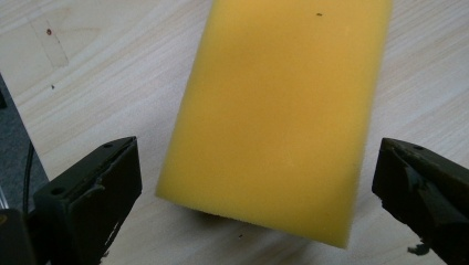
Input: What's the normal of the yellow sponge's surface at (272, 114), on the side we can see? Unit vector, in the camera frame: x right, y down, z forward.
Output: x=-0.04, y=-0.14, z=-0.99
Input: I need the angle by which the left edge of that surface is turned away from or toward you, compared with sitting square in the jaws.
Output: 2 degrees away from me
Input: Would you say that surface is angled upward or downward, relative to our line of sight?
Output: Upward
